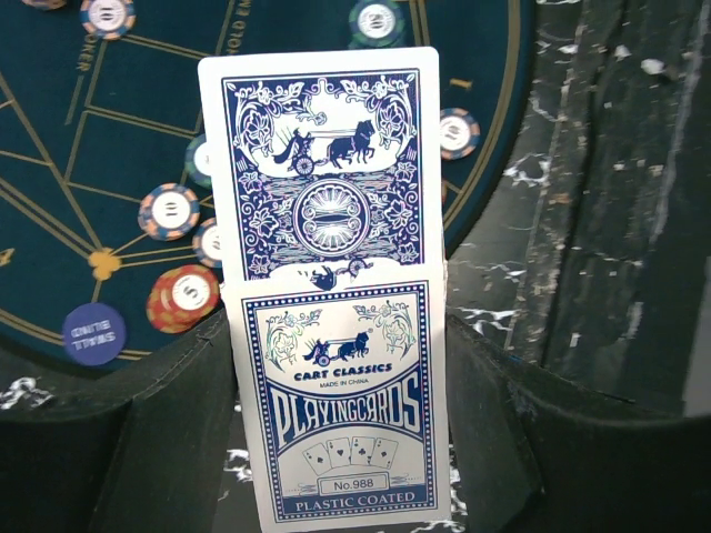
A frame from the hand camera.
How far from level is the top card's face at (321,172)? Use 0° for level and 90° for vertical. 11 deg
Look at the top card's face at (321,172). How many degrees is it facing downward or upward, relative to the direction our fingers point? 40 deg upward
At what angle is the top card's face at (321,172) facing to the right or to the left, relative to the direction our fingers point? 5 deg to the right
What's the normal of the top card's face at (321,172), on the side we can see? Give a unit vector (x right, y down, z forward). x=0.09, y=0.18, z=-0.98
